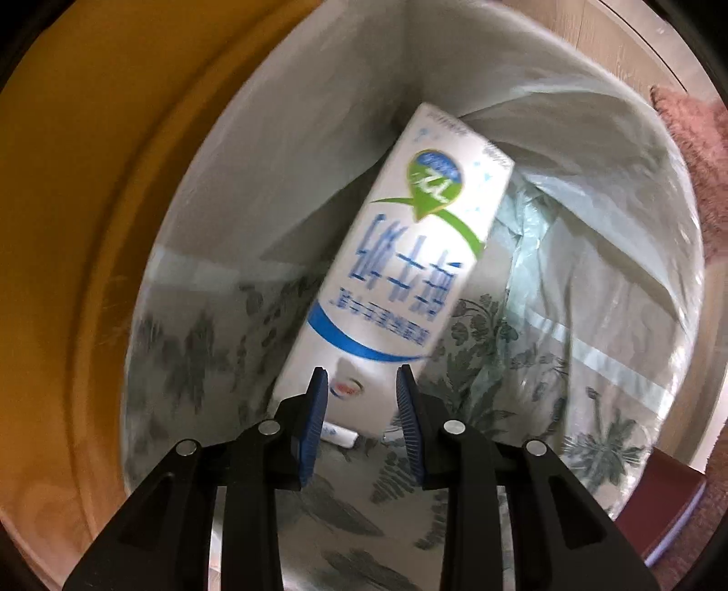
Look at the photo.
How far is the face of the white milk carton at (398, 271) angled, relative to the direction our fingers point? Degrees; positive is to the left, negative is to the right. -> -3
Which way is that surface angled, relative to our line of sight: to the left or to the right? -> to the right
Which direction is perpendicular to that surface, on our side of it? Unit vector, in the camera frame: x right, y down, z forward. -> x=0.09, y=0.13, z=-0.99
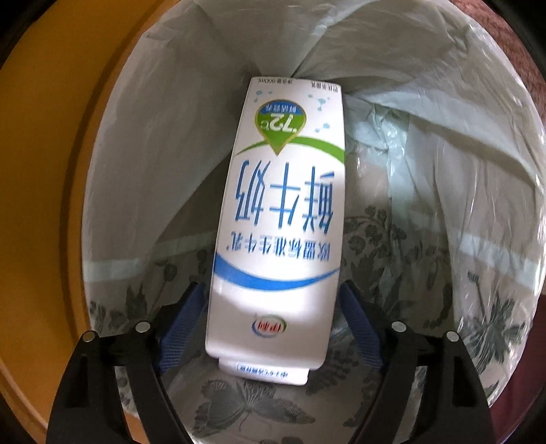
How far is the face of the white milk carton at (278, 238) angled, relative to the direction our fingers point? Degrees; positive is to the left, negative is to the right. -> 7
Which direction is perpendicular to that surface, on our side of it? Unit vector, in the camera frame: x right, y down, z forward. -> x=-0.08, y=-0.15, z=-0.99
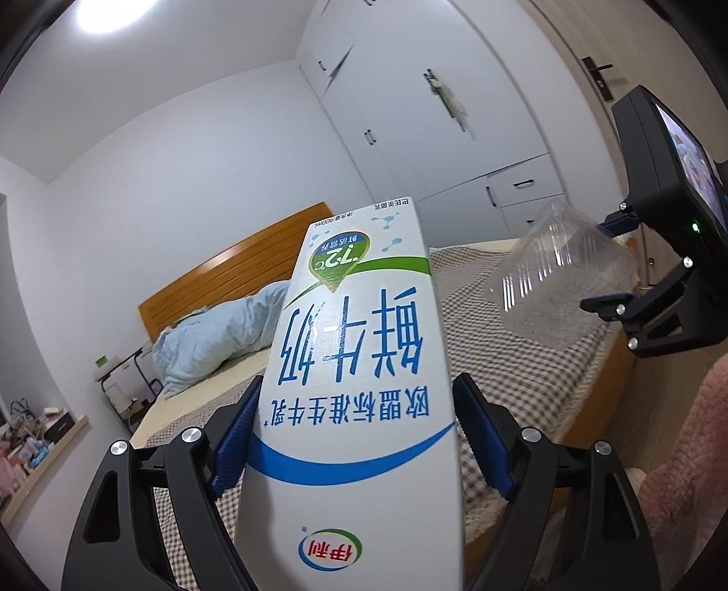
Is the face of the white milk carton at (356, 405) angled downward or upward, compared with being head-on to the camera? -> upward
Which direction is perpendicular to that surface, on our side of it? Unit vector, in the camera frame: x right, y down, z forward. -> x=-0.29, y=-0.67, z=-0.69
